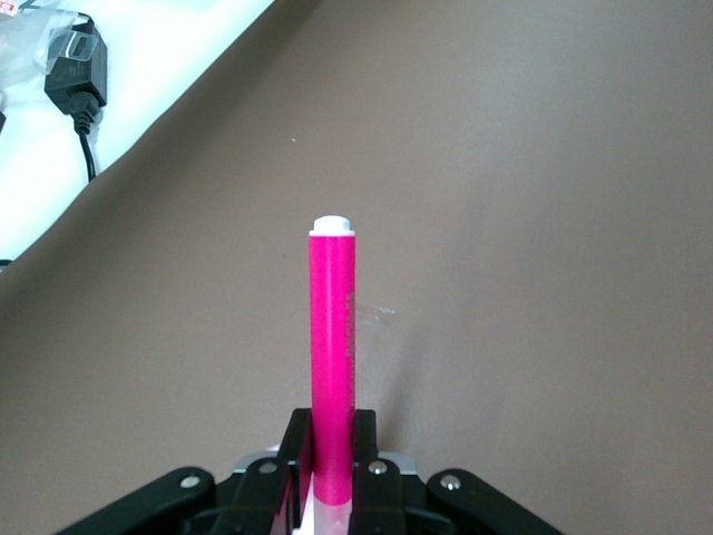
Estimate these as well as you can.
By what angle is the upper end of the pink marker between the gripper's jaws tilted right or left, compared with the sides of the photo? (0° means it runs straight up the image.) 1 degree left.
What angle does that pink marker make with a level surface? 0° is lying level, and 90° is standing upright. 39 degrees.
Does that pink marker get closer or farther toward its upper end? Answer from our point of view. Closer.
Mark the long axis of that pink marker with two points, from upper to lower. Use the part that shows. column 329, row 215 and column 334, row 534
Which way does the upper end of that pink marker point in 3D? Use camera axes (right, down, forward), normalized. [-0.01, -0.99, -0.17]
